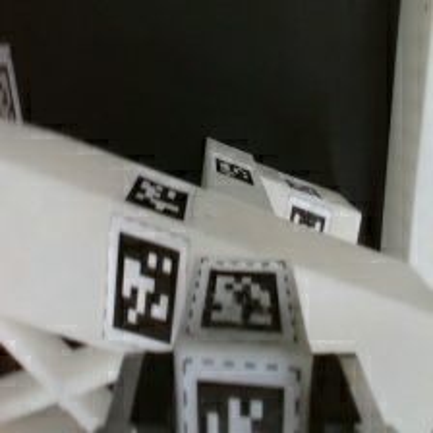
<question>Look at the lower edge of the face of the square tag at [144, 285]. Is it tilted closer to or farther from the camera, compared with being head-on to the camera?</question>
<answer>Farther</answer>
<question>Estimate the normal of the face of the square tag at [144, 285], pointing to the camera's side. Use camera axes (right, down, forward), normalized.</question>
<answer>(0.02, 0.29, -0.96)</answer>
